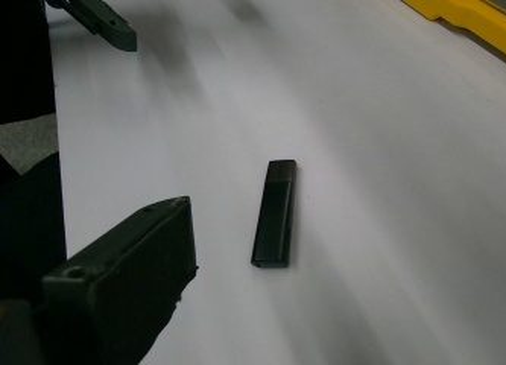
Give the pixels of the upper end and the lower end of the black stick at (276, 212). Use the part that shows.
(283, 158) and (268, 268)
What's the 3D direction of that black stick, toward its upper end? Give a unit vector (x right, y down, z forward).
[0.16, -0.83, 0.54]
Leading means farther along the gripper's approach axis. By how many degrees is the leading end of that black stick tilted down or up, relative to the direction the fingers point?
38 degrees up
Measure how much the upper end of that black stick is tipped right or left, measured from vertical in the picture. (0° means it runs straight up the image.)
8 degrees right
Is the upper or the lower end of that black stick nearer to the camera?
the lower end
